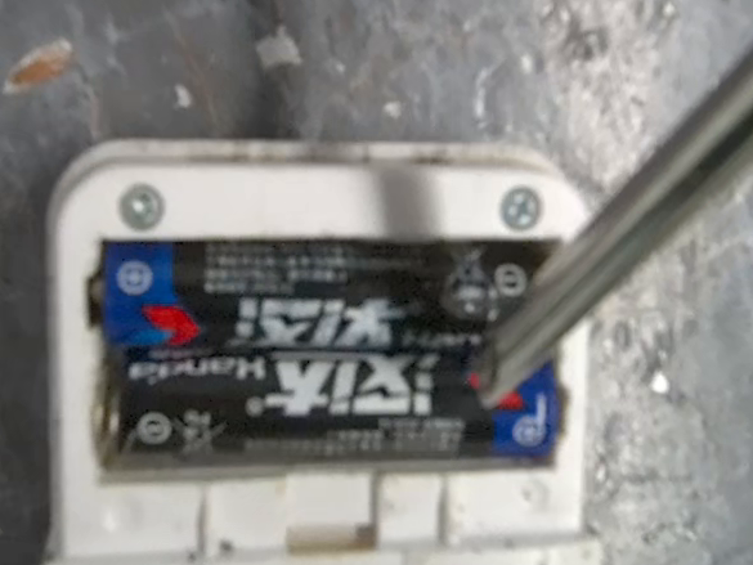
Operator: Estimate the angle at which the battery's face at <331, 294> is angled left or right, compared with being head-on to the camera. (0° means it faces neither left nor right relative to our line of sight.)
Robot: 9 degrees right.
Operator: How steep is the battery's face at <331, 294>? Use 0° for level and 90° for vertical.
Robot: 3 degrees.
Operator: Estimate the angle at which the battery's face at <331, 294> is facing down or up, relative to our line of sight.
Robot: 7 degrees down.
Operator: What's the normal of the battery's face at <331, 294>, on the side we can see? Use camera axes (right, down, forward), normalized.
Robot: x=0.20, y=0.11, z=-0.97
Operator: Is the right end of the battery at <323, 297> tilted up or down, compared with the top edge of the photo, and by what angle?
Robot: 1 degree up.
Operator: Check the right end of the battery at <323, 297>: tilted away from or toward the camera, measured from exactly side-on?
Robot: Away.
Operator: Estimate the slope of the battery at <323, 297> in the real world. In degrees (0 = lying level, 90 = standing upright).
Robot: 1 degree.
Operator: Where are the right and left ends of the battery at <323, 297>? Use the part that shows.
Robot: <553, 293> and <97, 300>
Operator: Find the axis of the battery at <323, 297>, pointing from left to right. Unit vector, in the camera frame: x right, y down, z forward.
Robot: x=0.98, y=-0.01, z=0.21
